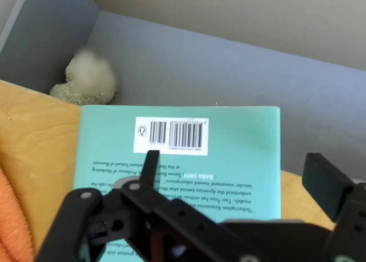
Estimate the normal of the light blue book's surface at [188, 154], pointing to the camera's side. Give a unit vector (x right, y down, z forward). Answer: (-0.17, -0.18, -0.97)
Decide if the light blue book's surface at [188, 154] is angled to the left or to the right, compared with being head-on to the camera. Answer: To the left
